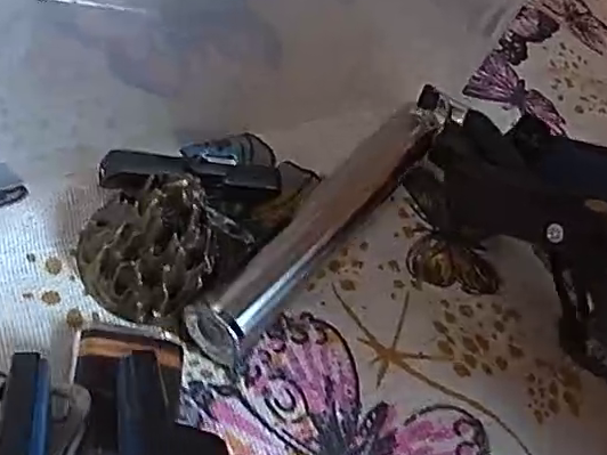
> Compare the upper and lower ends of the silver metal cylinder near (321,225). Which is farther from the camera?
the upper end
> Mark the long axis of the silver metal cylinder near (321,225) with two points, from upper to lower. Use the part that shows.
(436,96) and (201,349)
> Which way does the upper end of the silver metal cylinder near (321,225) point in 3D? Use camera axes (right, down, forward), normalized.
(0.56, -0.57, 0.60)
